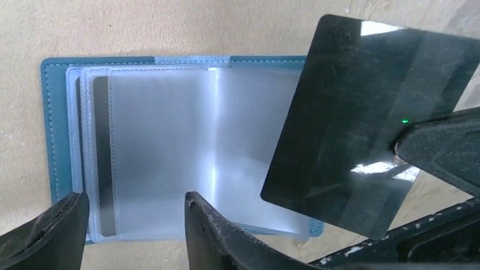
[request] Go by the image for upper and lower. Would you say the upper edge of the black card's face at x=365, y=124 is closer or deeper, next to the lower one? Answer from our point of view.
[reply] closer
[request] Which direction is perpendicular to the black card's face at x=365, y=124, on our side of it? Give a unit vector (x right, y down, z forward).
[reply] (-0.15, 0.28, -0.95)
